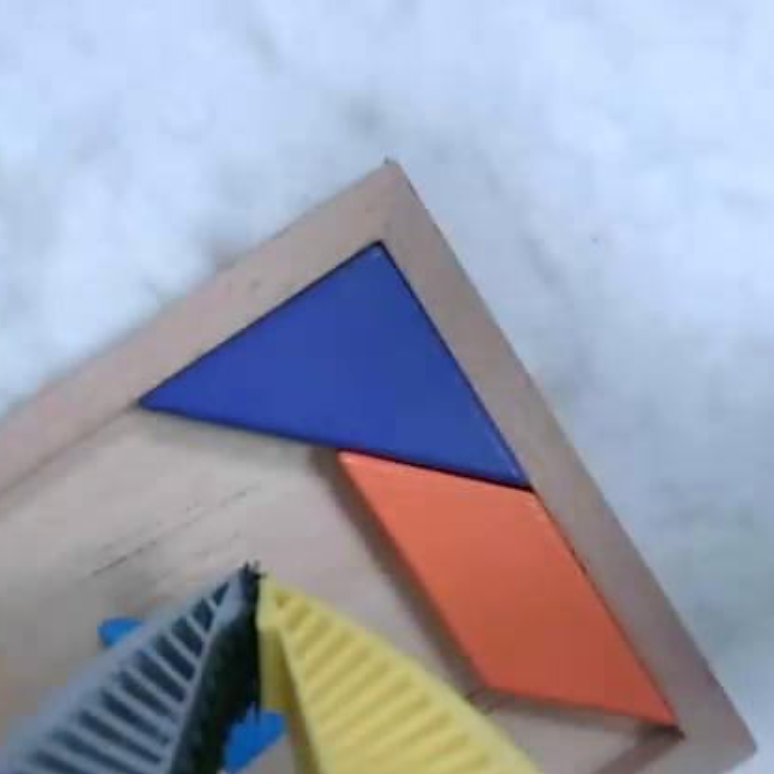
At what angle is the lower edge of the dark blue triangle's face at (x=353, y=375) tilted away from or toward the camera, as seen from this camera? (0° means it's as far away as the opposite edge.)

Toward by 1°.

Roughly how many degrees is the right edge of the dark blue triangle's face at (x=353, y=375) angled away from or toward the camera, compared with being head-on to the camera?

Away by 6°.

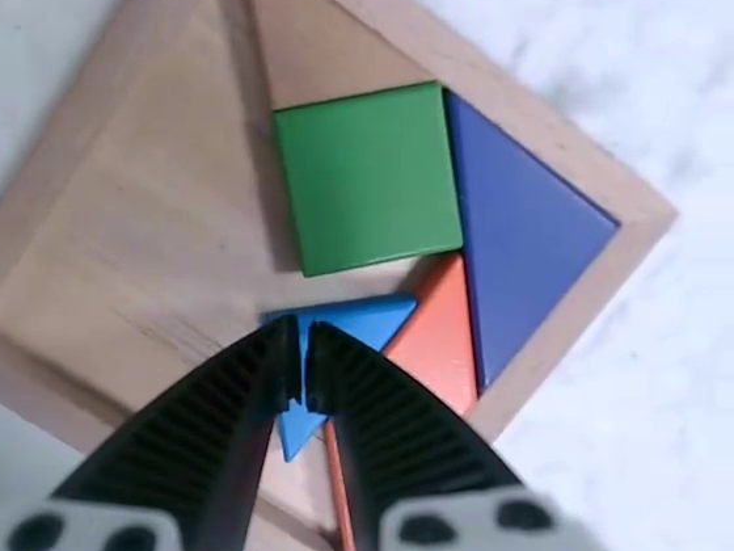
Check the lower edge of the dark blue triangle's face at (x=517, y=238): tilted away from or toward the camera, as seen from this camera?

Away.

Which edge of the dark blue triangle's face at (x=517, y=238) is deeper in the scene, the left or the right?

Right.

